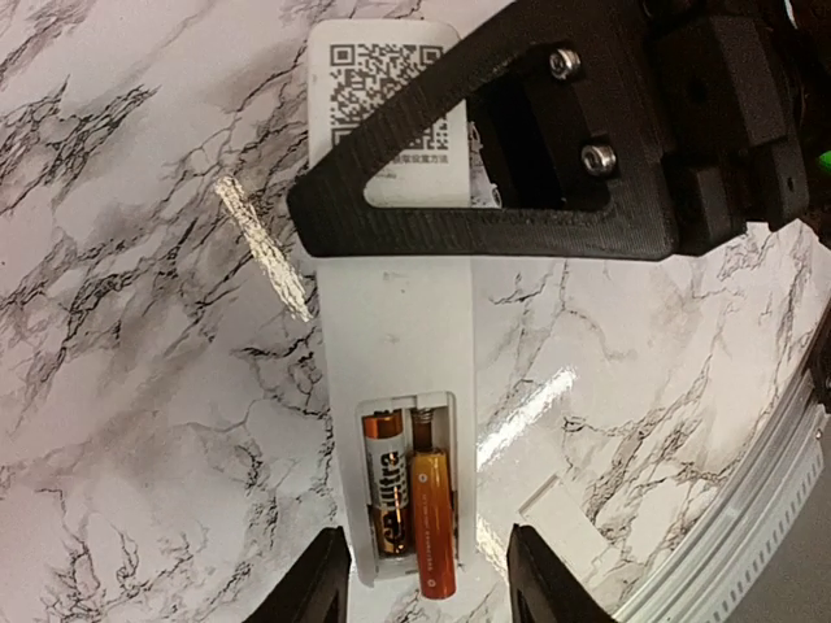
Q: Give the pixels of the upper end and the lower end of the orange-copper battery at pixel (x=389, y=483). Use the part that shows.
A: (x=382, y=412) and (x=396, y=554)
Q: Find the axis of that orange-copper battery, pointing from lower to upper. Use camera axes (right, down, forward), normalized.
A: x=-0.05, y=-0.99, z=-0.16
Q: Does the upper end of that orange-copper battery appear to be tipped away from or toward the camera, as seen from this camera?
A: toward
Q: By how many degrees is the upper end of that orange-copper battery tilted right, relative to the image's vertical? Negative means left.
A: -6
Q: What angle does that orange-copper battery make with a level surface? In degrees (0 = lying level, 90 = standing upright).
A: 12°
